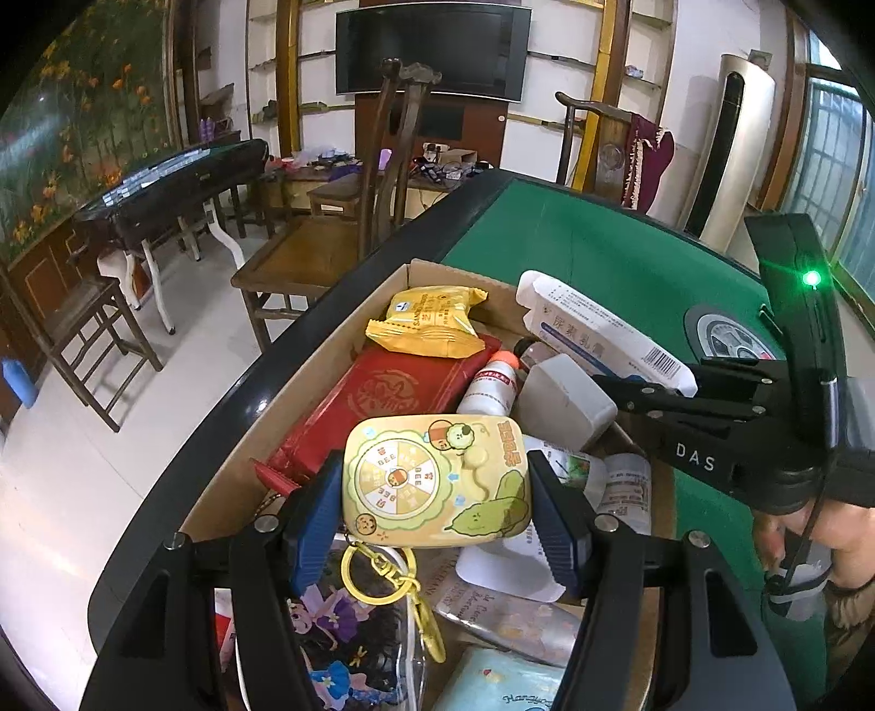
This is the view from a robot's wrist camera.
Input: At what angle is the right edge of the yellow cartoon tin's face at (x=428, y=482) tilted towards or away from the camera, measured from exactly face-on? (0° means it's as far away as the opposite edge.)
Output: away by 2°
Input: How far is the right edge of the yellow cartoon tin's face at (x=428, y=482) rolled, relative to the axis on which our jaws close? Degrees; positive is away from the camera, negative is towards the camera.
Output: 2
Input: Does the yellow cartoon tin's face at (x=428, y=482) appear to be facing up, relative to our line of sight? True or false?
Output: true
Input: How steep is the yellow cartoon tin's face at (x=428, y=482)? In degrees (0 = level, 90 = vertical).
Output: 10°
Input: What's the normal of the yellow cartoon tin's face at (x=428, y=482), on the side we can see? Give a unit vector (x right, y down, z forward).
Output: (0.05, -0.57, -0.82)
